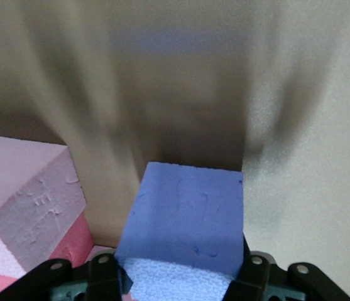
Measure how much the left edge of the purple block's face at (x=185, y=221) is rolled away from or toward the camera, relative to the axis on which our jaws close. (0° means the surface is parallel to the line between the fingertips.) toward by 3 degrees
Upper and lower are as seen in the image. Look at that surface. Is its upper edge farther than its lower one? yes
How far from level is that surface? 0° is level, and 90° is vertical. 85 degrees
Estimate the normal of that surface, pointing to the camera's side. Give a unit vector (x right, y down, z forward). (-0.04, -0.75, -0.66)
